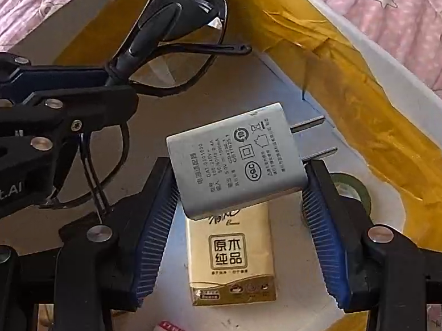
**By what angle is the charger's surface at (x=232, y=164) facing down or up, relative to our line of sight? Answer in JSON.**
{"direction": "up", "degrees": 12}

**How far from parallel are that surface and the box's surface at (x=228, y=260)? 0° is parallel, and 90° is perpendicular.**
4°

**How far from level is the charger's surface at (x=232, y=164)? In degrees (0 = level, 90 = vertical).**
1°

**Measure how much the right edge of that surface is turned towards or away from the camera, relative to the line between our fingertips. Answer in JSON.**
{"direction": "towards", "degrees": 5}

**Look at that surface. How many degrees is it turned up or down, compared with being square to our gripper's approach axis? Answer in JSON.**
{"direction": "up", "degrees": 41}

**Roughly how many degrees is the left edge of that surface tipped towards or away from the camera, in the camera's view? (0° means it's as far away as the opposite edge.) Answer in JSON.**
{"direction": "away", "degrees": 6}

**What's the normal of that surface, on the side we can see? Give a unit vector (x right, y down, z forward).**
x=-0.14, y=-0.20, z=-0.97

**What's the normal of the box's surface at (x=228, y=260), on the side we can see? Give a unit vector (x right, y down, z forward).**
x=-0.20, y=-0.22, z=-0.95

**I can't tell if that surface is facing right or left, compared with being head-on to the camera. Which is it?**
Left

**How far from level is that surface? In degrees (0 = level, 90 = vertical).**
4°

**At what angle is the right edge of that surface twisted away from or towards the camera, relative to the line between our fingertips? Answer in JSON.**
{"direction": "towards", "degrees": 9}

